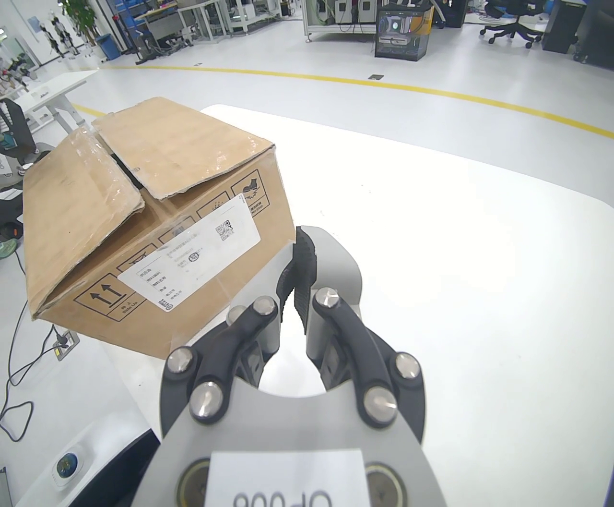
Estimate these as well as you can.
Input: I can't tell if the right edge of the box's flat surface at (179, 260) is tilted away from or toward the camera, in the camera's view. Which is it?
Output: away
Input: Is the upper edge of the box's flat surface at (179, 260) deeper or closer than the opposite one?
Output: closer
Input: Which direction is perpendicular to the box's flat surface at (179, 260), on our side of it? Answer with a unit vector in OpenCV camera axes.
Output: (0.69, 0.54, -0.49)
